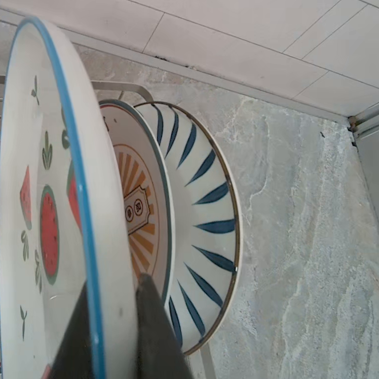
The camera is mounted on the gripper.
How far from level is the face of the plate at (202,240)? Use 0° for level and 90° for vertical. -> 79°
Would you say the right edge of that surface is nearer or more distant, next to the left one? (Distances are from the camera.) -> nearer
